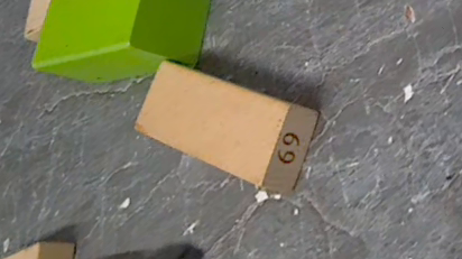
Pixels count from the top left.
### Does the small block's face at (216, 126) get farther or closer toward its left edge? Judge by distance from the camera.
Farther.

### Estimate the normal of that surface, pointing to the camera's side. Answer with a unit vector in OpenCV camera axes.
(-0.76, -0.19, -0.62)

